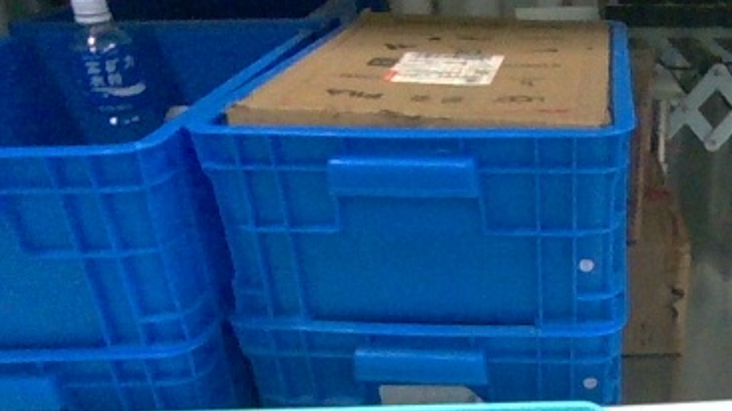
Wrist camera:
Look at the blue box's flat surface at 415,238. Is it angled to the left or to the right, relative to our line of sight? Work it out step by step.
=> Normal (right, down, forward): x=-0.24, y=0.41, z=-0.88
Result: To the left
